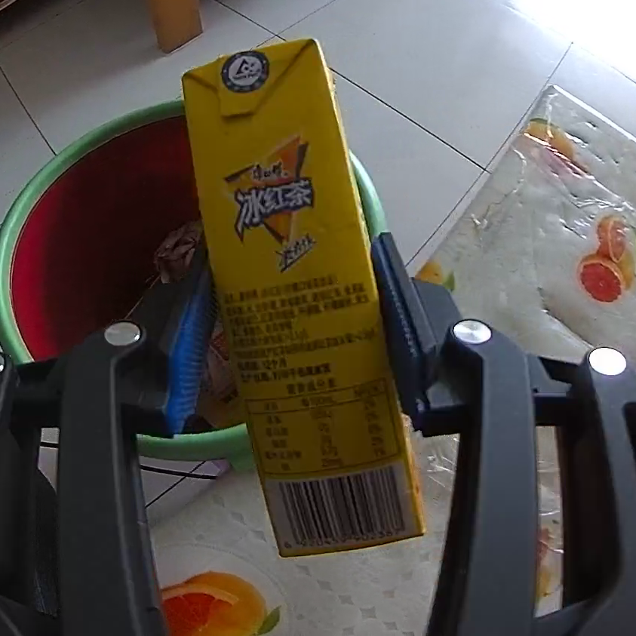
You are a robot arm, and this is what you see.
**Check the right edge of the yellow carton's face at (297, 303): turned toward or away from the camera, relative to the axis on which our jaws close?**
Toward

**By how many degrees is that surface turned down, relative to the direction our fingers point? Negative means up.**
-33

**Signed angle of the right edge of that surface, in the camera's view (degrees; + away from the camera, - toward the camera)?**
-8

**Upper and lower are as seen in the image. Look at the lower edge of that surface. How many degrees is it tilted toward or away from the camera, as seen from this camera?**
Away by 3 deg

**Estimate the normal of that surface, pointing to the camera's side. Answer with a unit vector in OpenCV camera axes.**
(-0.10, 0.09, -0.99)

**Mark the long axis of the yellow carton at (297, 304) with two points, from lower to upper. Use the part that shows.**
(350, 552) and (250, 49)

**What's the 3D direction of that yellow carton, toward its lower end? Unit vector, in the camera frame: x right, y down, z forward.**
(0.19, 0.98, 0.07)

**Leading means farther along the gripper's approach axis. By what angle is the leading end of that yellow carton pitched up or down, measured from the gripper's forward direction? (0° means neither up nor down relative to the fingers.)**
Up by 55 deg

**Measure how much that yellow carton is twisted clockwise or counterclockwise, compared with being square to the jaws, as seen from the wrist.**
Counterclockwise by 13 deg

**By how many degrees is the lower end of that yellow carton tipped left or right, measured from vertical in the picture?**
Right by 11 deg

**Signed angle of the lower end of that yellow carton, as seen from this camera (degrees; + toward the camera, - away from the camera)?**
-3

